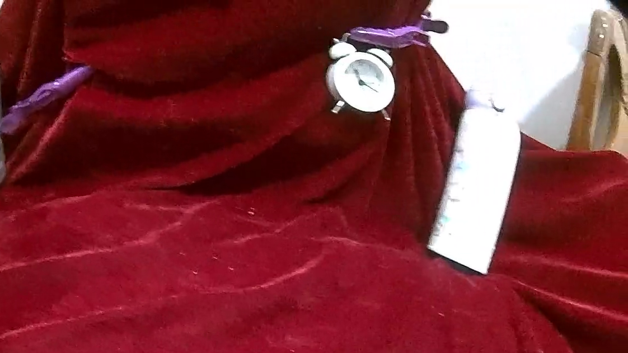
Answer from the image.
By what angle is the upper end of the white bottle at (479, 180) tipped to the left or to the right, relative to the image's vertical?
13° right
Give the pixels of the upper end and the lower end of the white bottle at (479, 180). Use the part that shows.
(495, 96) and (456, 262)
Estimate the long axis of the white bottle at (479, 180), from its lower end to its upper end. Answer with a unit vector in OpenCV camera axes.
[0.26, -0.96, 0.06]
